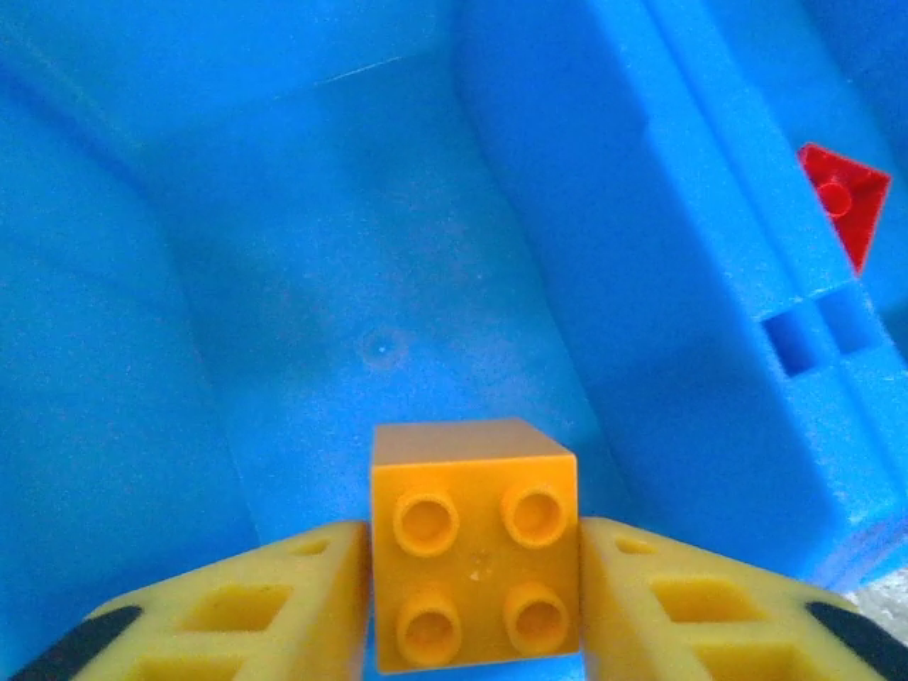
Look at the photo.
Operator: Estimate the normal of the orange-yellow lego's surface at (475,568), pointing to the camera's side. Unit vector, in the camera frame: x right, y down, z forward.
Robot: x=0.08, y=0.00, z=-1.00
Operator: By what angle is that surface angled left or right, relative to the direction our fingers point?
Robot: 7 deg right
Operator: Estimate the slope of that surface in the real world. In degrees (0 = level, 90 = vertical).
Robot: 11 deg
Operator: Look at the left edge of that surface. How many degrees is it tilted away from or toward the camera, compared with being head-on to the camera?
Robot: 7 deg toward the camera
